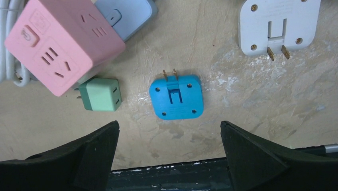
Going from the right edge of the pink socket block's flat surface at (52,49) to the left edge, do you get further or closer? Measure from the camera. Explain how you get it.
Normal (right, down, forward): (-0.21, 0.46, -0.86)
Result: further
